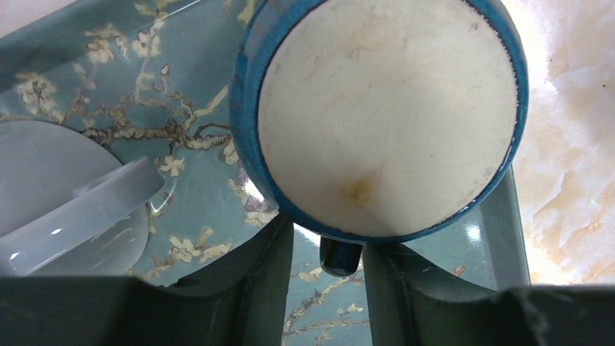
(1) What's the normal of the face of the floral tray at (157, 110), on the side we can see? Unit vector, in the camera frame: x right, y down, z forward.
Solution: x=-0.03, y=0.37, z=-0.93
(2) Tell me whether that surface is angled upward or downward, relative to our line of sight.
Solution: Down.
